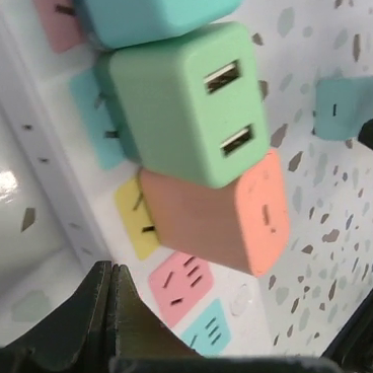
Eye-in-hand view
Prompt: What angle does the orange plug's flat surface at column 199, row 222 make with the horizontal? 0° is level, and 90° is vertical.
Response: 87 degrees

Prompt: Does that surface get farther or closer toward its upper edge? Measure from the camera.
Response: closer

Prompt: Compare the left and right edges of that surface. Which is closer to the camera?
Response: right

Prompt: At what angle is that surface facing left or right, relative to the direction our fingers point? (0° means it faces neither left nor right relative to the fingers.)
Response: 43 degrees left

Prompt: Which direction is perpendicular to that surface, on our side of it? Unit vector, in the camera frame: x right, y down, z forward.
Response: x=-0.61, y=0.51, z=-0.61

